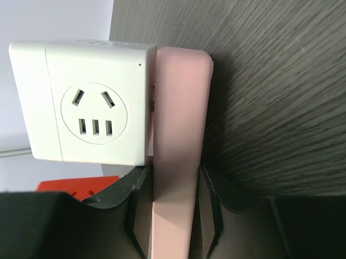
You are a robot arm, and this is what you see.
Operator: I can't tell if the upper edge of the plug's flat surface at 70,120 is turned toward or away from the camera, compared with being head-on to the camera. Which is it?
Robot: Toward the camera
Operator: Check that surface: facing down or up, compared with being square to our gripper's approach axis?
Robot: Up
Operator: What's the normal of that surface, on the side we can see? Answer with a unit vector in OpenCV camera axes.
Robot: x=-0.01, y=0.39, z=-0.92
